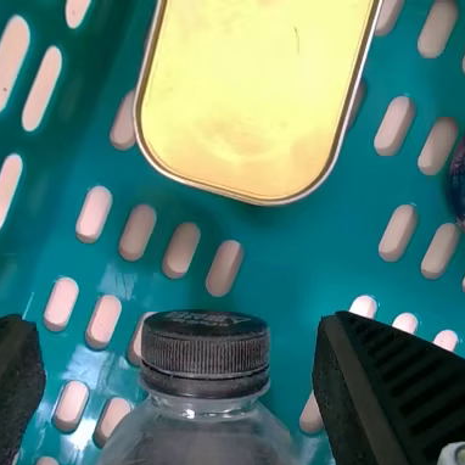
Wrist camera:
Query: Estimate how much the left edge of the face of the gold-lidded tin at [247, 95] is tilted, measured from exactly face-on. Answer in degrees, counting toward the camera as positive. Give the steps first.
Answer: Normal (right, down, forward): [0.08, 0.04, -1.00]
Result: 6
